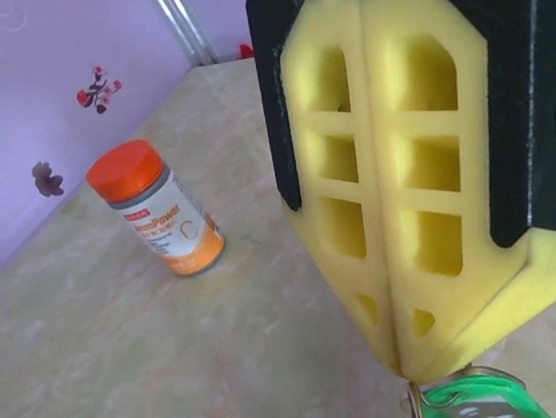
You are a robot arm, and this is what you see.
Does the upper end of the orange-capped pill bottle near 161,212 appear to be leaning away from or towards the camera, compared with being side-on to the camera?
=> Towards the camera.
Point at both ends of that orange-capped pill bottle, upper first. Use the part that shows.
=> 109,151 and 208,268
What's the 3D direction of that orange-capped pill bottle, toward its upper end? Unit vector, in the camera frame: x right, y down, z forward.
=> (-0.45, -0.73, -0.51)
